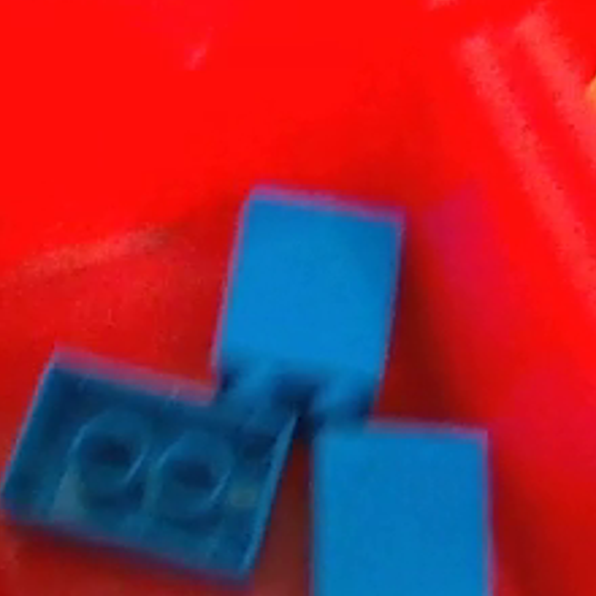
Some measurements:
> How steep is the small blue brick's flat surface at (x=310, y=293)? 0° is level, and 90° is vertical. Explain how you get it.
Normal (right, down, forward): (0.04, -0.54, -0.84)
Up: (0.09, -0.50, -0.86)
Result: 4°
